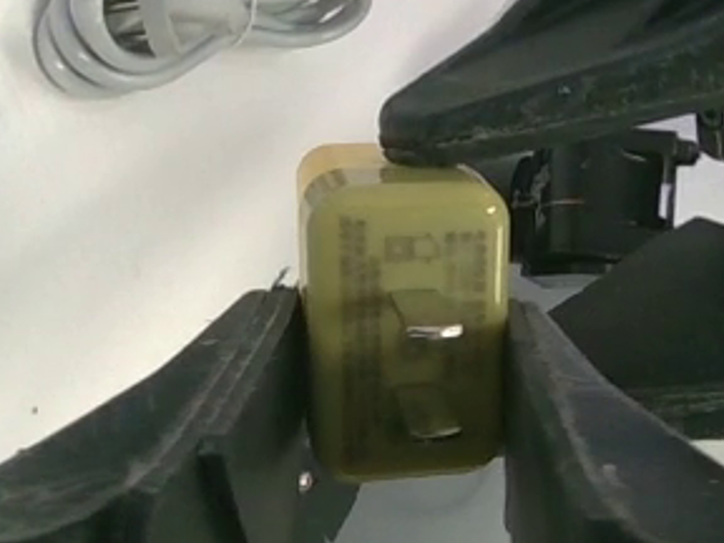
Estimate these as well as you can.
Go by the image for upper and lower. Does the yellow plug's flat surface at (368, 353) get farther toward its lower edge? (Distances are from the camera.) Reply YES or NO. YES
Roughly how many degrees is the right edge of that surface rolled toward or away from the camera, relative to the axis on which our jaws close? Away by 8 degrees.
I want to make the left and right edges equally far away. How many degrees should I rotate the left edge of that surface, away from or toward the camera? Turn it away from the camera by 4 degrees.
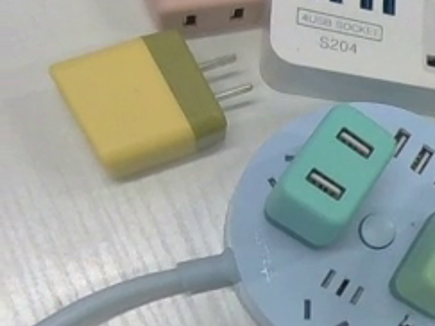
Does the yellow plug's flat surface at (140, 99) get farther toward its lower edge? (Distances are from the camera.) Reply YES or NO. NO
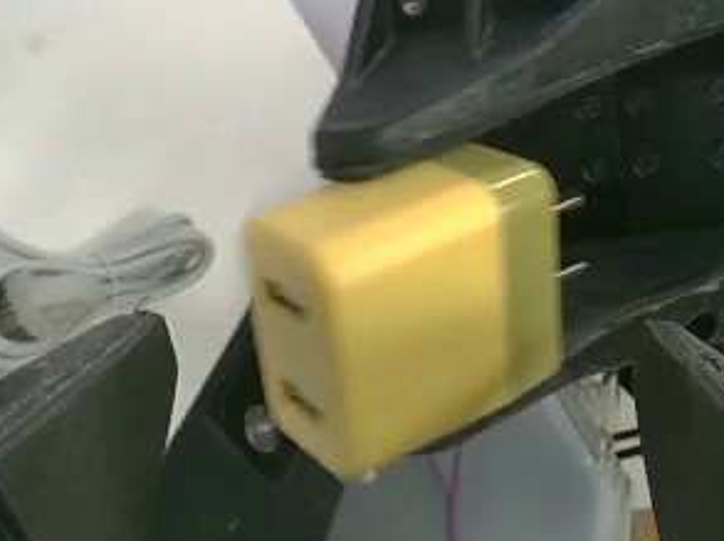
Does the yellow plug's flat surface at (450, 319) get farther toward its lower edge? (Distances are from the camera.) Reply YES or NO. YES
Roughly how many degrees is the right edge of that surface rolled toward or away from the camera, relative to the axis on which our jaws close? Away by 39 degrees.
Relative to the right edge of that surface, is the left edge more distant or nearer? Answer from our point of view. Nearer.
